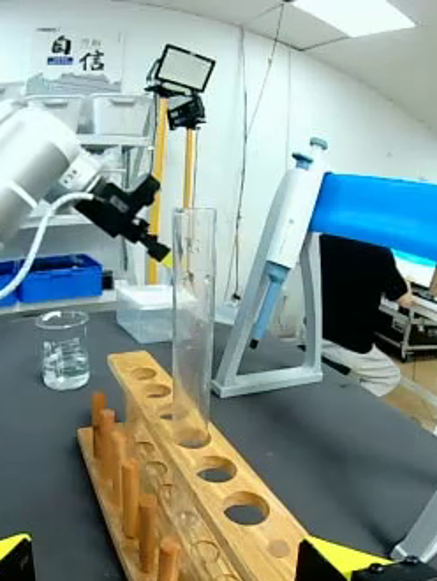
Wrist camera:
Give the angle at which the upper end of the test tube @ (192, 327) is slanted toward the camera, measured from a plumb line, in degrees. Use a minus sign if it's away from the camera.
-1
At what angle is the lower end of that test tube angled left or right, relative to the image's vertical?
1 degree left
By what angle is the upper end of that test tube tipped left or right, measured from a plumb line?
2 degrees left
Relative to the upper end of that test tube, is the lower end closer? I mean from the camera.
no
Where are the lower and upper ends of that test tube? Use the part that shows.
(189, 448) and (193, 208)
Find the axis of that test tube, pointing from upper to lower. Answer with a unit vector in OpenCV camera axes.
x=-0.04, y=0.98, z=0.18
